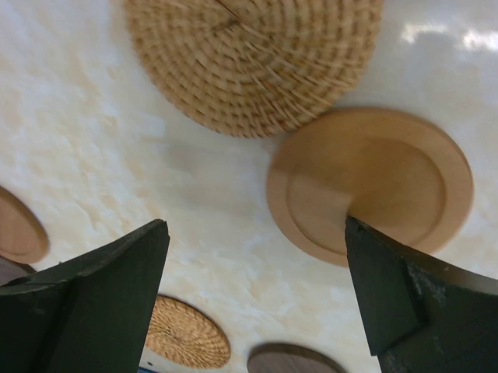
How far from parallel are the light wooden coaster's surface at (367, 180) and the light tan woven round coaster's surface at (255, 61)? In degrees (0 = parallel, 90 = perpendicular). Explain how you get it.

Normal (right, down, forward): x=-0.28, y=0.55, z=-0.79
Other normal: x=-0.31, y=0.51, z=-0.80
Result: 3 degrees

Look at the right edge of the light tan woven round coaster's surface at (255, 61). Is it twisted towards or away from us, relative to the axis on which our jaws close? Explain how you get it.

Normal (right, down, forward): x=-0.31, y=0.51, z=-0.80
Line between the fingertips: x=1.00, y=0.00, z=-0.03
Result: towards us

